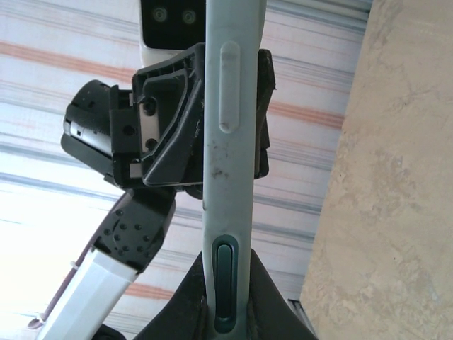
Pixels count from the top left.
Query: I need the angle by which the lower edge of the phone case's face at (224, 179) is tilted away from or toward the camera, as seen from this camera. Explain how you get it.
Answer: Normal (right, down, forward): [-0.03, 0.10, -0.99]
Result: Away by 8 degrees
